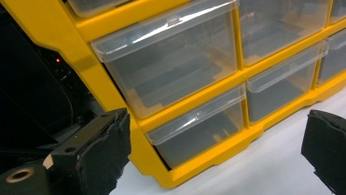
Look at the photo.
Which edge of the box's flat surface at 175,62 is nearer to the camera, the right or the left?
the left edge
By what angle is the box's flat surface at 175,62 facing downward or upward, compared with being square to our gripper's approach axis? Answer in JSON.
{"direction": "down", "degrees": 21}
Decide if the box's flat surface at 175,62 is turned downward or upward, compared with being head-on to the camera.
down
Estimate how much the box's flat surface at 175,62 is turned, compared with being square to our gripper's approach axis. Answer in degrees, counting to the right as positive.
29
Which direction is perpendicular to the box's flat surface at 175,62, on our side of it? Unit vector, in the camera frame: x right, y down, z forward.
(0.38, 0.50, -0.78)
